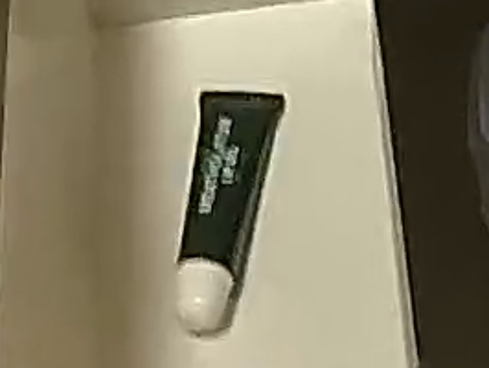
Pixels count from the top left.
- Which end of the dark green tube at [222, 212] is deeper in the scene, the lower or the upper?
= upper
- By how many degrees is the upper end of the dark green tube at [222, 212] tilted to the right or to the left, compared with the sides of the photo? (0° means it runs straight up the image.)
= 11° right
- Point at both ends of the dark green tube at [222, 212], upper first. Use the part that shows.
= [245, 87] and [198, 337]
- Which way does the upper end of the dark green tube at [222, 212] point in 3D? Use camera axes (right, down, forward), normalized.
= (0.14, -0.81, 0.58)
